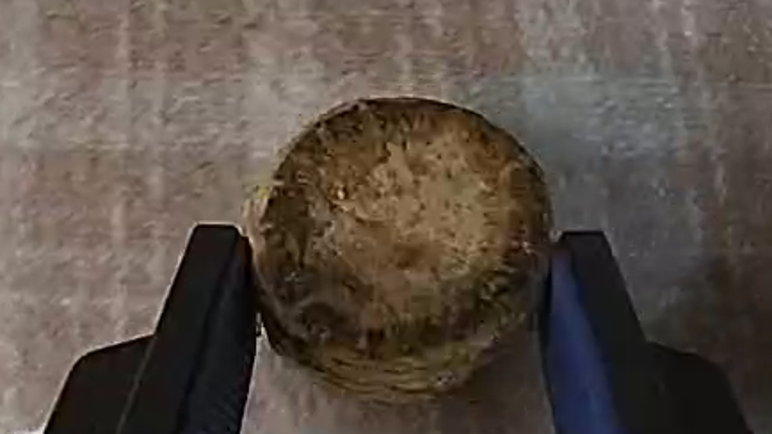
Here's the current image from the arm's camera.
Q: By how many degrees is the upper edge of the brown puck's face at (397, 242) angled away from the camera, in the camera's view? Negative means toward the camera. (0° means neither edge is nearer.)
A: 16
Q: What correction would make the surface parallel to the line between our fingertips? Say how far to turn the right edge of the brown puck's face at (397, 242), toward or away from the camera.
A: Turn it toward the camera by 3°.
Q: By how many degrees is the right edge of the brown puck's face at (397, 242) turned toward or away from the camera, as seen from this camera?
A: Away from the camera by 4°.
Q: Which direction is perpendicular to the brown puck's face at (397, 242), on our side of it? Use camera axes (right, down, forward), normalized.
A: x=0.06, y=-0.31, z=-0.95
